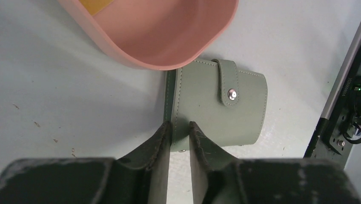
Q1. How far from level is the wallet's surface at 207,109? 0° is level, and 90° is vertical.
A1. 1°.

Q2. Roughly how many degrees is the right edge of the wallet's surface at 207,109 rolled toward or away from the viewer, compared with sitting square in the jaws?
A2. Away by 29°.

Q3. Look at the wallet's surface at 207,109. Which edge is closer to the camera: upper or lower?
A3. Upper.

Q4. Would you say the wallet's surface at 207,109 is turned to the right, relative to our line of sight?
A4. Yes.

